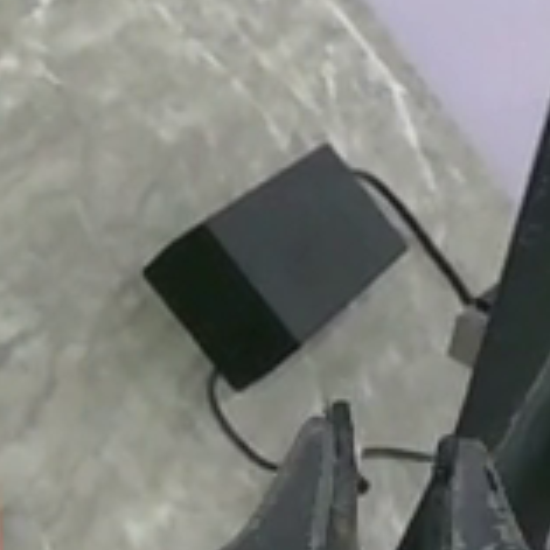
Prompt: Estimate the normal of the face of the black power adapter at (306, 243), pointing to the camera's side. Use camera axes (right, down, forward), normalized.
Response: [0.65, -0.50, -0.58]

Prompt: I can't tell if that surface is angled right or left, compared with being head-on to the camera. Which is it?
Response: Right

